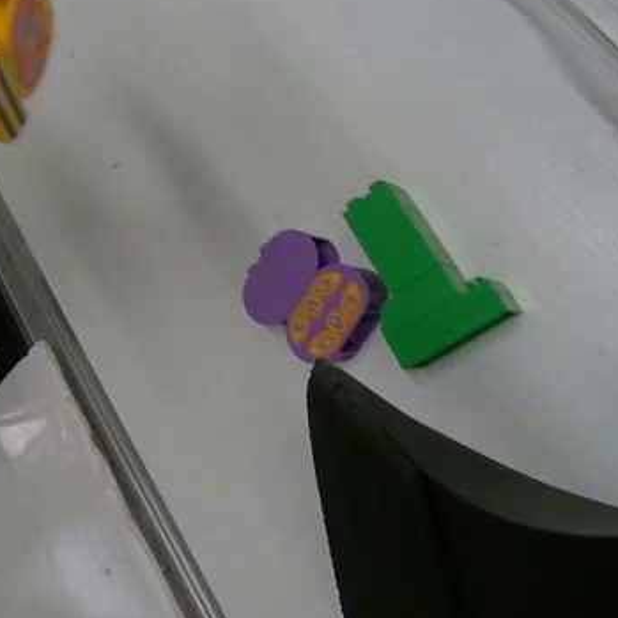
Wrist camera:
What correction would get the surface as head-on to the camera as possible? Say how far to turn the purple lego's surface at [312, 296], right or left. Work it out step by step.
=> Normal (right, down, forward): [-0.46, -0.04, -0.89]
Result: turn it right by 27°
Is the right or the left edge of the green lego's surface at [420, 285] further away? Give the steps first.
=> Normal (right, down, forward): [-0.46, -0.04, -0.89]
Result: the left edge
